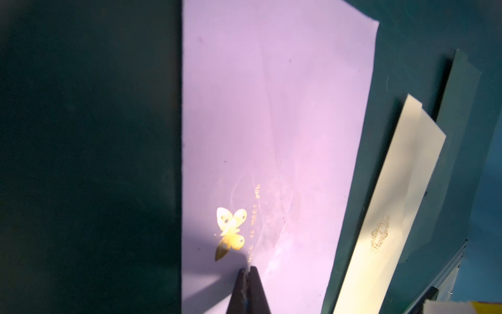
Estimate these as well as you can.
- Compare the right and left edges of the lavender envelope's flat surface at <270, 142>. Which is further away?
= The right edge.
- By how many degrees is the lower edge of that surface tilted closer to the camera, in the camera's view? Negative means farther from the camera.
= -8
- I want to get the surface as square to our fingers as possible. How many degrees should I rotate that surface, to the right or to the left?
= Turn it to the left by 29°.
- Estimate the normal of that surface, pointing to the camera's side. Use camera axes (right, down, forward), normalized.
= (0.50, 0.18, -0.85)
